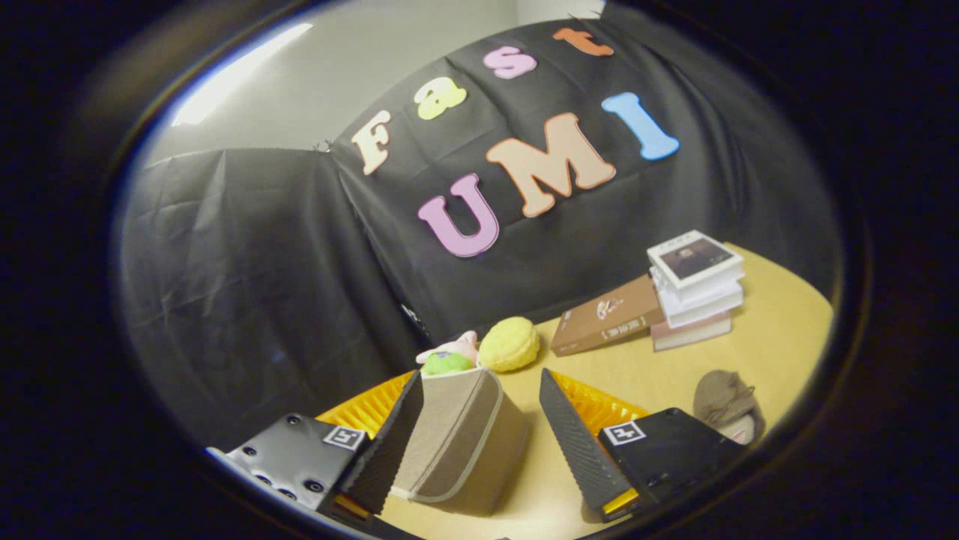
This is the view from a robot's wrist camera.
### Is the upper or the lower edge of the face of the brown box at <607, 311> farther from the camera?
upper

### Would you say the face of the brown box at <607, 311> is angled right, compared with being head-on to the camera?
no

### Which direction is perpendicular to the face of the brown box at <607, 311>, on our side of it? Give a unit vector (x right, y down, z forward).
x=-0.59, y=-0.81, z=-0.05

